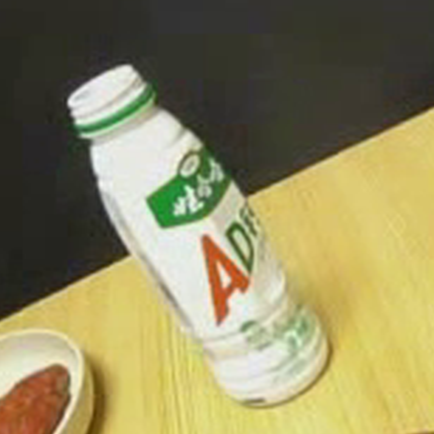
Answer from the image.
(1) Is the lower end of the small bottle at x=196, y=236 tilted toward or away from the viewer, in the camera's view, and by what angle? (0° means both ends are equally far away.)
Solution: Away by 19°
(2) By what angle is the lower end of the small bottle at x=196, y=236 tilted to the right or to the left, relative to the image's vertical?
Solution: Right by 32°
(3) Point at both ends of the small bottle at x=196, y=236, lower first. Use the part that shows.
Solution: x=299, y=395 and x=98, y=76
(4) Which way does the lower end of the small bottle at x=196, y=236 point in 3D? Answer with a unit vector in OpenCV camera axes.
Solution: [0.46, 0.84, 0.30]
